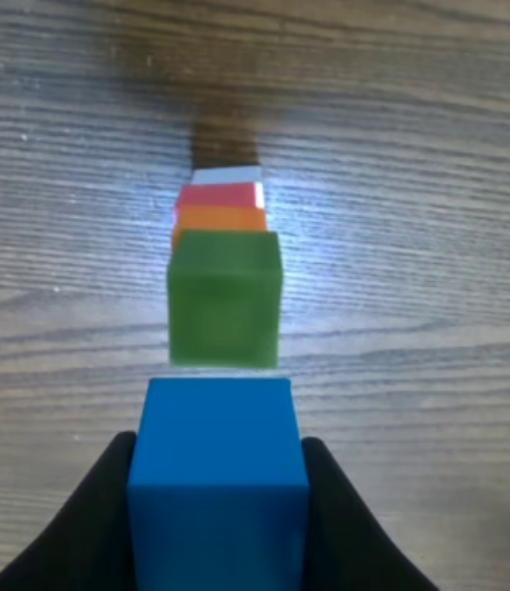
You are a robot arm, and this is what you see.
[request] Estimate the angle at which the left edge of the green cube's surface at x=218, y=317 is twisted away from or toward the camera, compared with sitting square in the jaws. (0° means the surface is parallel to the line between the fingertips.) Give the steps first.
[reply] Normal (right, down, forward): (0.01, 0.39, -0.92)
Line between the fingertips: (1.00, 0.02, 0.05)
Result: Away by 2 degrees.
